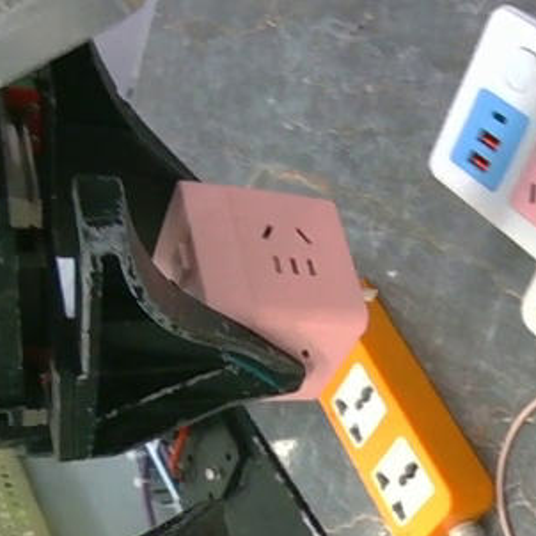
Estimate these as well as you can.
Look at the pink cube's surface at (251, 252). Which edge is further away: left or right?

Right

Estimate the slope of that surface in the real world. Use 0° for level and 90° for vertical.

79 deg

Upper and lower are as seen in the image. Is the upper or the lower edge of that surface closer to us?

Lower

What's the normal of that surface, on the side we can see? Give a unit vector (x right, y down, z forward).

[0.28, -0.62, -0.73]

